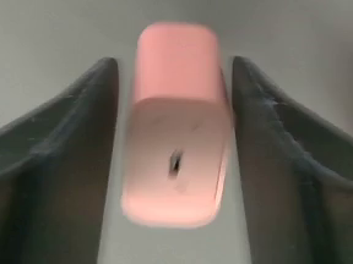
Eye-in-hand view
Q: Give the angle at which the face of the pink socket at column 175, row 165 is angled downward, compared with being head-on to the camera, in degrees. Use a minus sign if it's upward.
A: 32
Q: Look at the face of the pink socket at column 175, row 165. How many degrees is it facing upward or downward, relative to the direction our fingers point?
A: 37 deg up
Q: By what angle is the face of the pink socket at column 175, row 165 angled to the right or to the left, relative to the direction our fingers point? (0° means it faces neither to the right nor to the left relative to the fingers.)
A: 2 deg right
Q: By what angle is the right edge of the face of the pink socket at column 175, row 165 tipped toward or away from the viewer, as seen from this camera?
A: 1 deg away
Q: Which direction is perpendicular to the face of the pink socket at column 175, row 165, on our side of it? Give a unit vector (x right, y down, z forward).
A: x=0.02, y=0.47, z=-0.88
